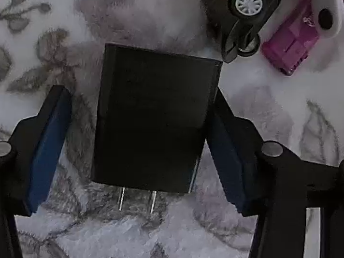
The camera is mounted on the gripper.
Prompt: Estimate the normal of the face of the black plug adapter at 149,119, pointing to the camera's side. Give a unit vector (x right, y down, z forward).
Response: (0.10, 0.26, -0.96)

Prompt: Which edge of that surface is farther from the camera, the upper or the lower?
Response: The lower edge.

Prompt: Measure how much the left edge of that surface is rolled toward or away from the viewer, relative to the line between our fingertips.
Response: Away from the viewer by 2 degrees.

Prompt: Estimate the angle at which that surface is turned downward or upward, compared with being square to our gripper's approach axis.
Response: Upward by 22 degrees.

